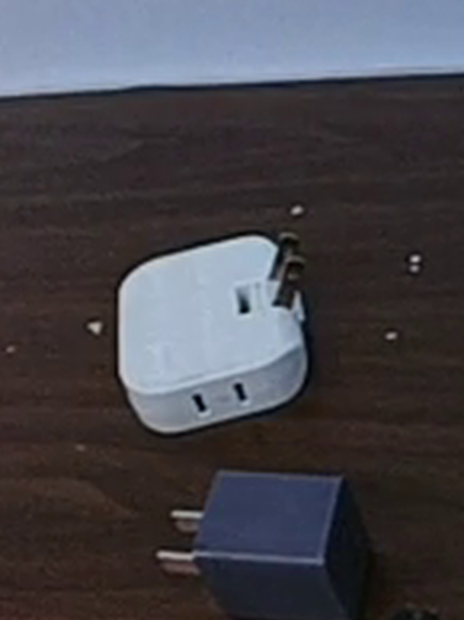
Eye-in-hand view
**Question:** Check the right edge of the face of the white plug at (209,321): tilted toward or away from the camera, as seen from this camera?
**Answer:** Toward the camera.

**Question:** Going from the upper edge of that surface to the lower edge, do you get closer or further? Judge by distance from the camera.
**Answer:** Closer.

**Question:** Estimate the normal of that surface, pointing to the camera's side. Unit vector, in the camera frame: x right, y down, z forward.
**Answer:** x=-0.26, y=-0.75, z=-0.61

